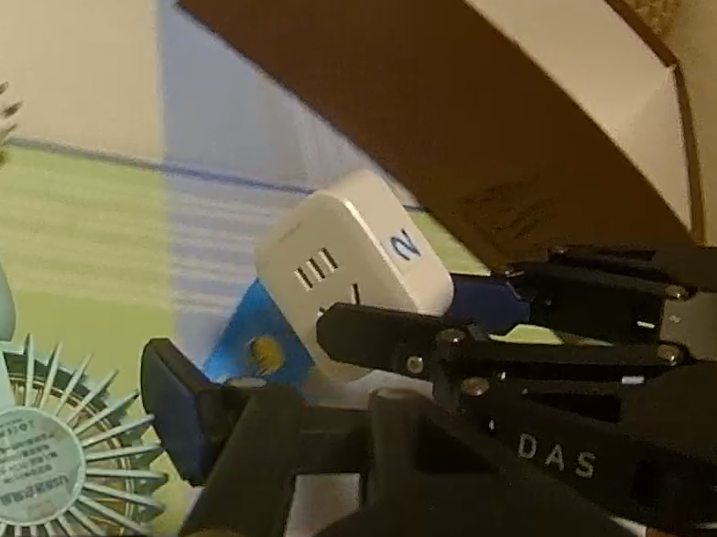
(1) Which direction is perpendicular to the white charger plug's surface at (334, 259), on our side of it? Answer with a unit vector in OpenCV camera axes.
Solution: [-0.41, 0.31, -0.86]
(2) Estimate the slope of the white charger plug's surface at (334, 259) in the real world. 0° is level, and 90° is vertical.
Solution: 77 degrees.
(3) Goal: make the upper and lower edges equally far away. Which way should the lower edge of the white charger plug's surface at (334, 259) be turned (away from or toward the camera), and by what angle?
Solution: Turn it 20 degrees toward the camera.
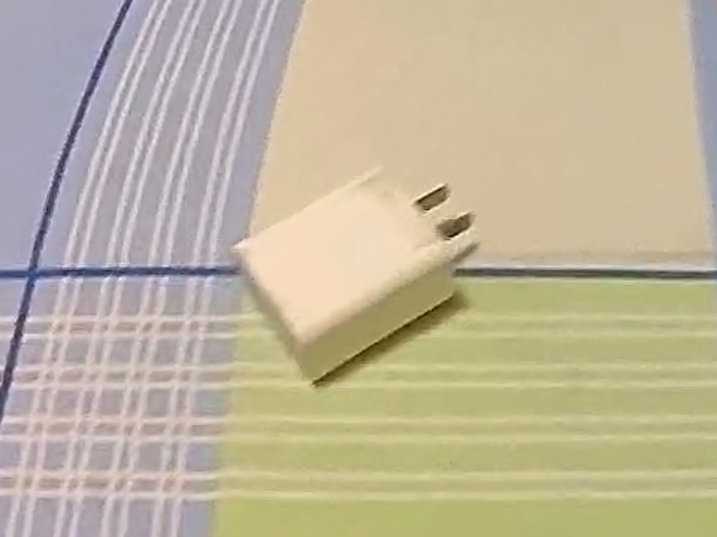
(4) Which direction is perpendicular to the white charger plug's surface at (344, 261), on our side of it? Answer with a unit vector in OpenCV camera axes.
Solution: [-0.09, -0.55, -0.83]
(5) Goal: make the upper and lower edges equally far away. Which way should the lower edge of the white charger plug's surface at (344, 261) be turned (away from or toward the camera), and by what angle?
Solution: Turn it 34 degrees away from the camera.
